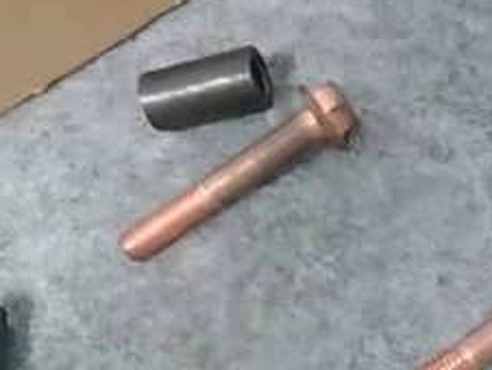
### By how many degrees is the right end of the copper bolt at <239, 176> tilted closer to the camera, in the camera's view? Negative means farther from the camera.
11

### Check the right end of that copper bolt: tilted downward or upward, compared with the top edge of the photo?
upward

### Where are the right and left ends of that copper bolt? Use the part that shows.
<349, 102> and <124, 253>

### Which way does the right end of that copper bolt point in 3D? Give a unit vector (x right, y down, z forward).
x=0.80, y=-0.56, z=-0.19

